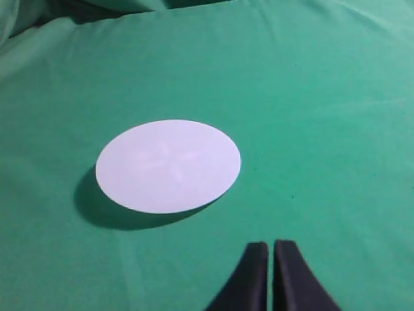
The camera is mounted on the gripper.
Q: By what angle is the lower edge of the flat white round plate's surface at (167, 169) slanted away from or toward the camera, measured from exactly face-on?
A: 48 degrees toward
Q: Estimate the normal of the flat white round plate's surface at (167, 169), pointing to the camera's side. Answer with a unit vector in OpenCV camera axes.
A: x=-0.07, y=-0.76, z=-0.65
